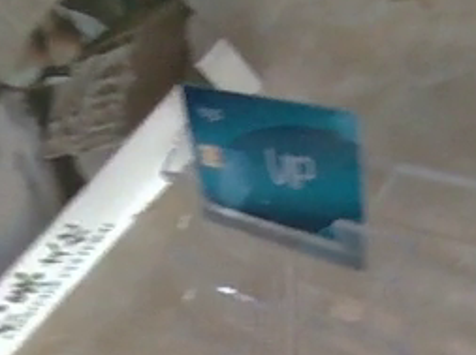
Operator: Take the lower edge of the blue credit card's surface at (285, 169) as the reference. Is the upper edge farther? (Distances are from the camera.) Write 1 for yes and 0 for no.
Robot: 0
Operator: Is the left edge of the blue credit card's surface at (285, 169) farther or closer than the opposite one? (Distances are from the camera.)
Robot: Farther.
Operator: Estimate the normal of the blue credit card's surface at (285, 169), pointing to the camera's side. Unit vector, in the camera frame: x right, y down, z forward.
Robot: (-0.73, 0.32, -0.60)
